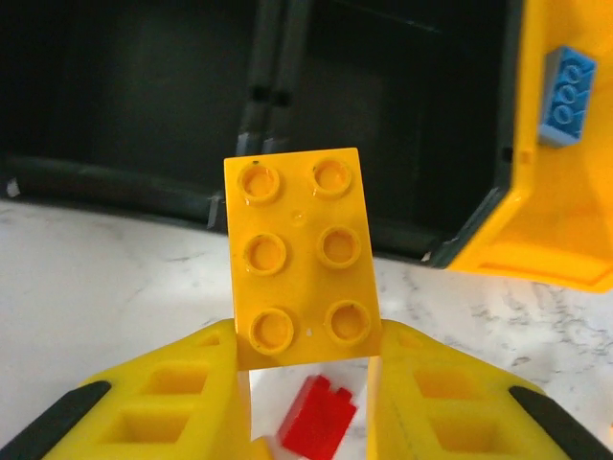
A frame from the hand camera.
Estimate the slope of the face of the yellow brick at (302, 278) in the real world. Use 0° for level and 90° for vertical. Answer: 13 deg
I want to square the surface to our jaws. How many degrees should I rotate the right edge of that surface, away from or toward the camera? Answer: Turn it 2 deg toward the camera
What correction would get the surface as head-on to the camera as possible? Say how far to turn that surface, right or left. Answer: Turn it 1 deg left
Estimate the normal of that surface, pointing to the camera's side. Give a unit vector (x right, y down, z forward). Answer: (0.02, -0.17, -0.99)
